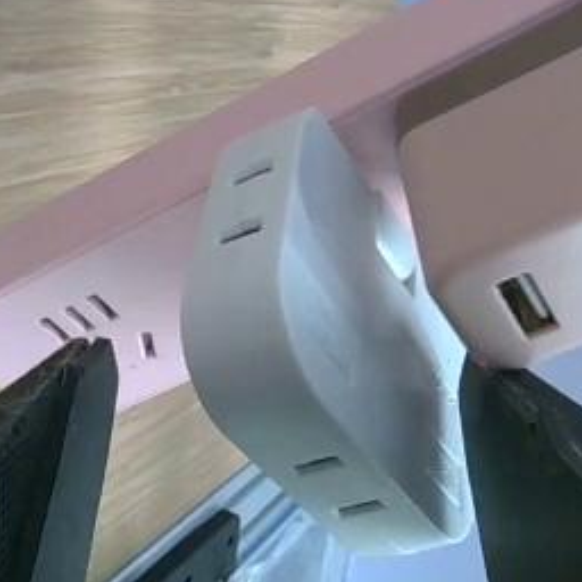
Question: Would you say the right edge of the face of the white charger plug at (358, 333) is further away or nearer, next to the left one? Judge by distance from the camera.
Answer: further away

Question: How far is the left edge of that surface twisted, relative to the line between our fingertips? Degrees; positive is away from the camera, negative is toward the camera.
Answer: -56

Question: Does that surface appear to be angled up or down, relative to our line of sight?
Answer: up

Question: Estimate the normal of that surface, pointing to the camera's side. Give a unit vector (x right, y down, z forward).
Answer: x=0.83, y=-0.32, z=-0.46

